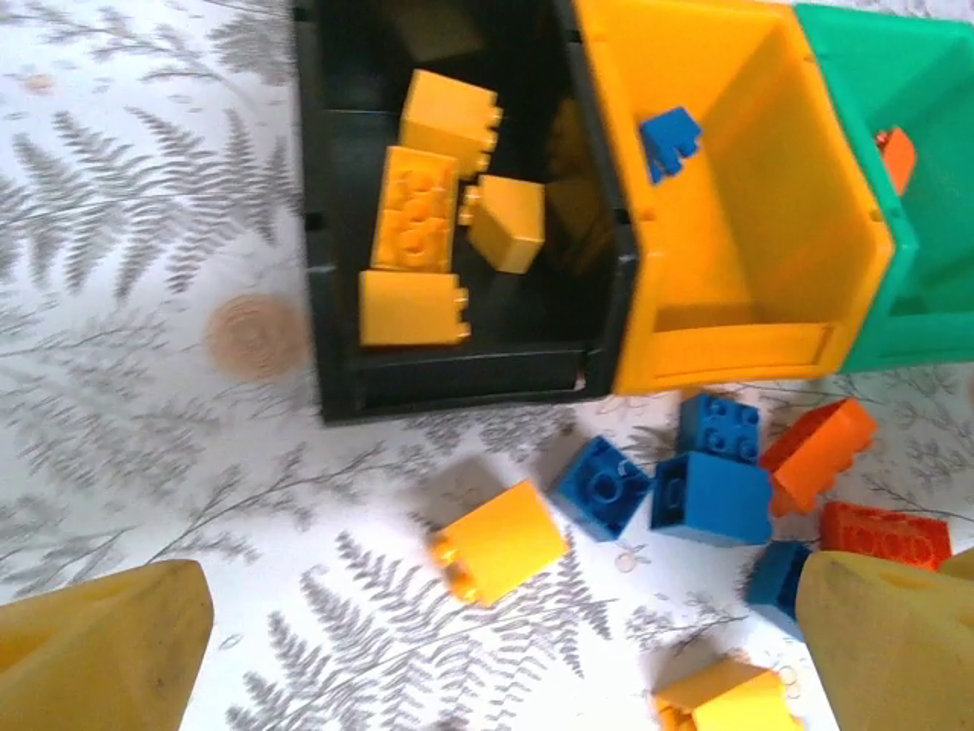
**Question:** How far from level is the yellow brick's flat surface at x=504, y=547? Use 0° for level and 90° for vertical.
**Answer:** 0 degrees

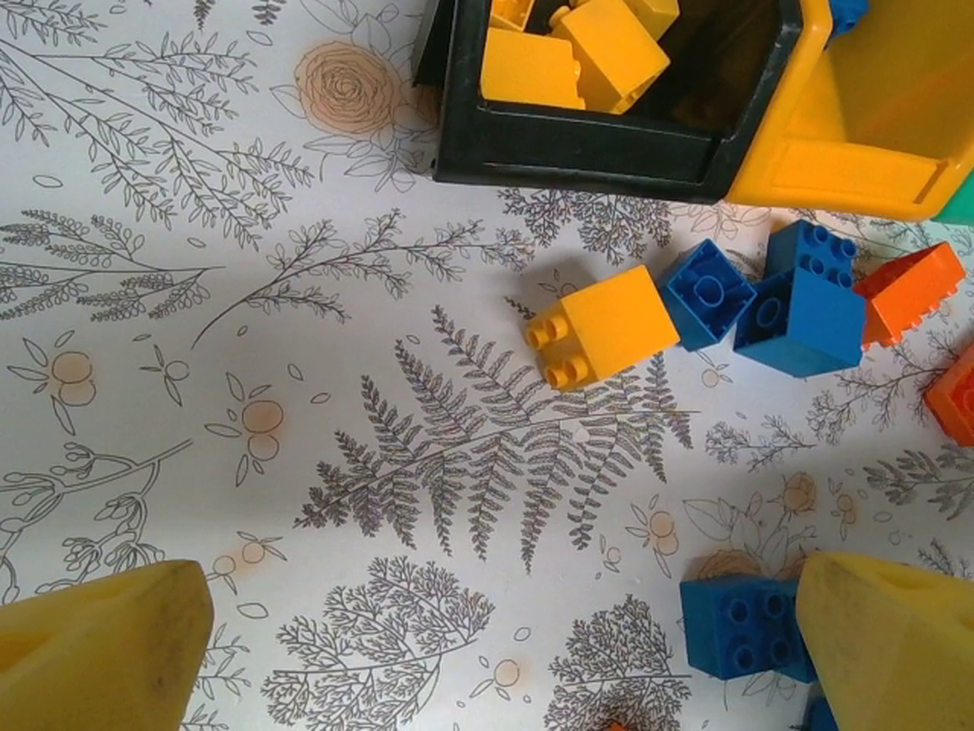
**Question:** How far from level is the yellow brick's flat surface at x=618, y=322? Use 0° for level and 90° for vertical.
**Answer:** 0 degrees

